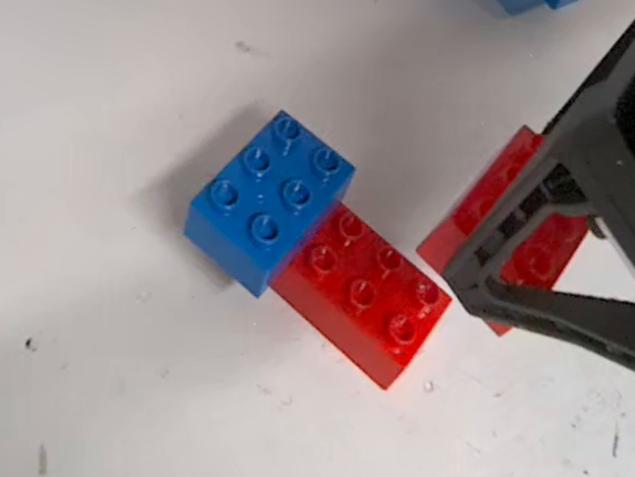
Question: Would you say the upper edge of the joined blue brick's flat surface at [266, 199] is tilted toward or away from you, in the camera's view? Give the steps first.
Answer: Normal (right, down, forward): x=0.27, y=-0.33, z=-0.90
Result: away from me

